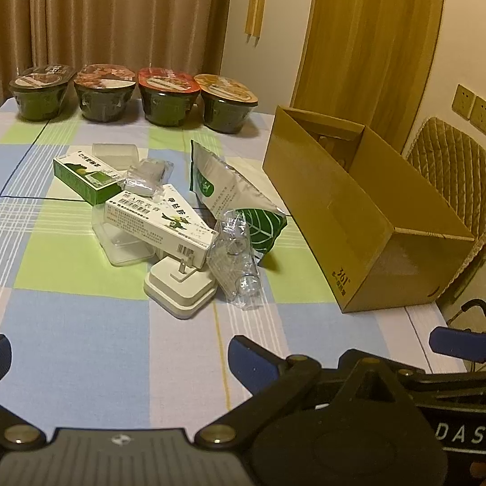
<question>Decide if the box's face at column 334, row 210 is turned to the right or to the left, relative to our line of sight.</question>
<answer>Left.</answer>
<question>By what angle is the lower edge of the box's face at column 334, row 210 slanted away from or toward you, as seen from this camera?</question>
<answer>Toward by 3°.</answer>
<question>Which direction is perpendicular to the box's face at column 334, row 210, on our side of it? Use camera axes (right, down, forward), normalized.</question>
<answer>[-0.93, 0.00, -0.36]</answer>
